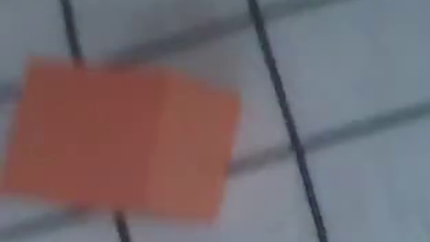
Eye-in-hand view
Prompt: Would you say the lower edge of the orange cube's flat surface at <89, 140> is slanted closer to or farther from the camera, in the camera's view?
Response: Closer to the camera.

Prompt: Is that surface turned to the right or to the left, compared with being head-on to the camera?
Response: To the left.

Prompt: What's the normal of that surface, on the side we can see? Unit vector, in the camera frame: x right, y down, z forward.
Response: x=-0.44, y=-0.24, z=-0.87

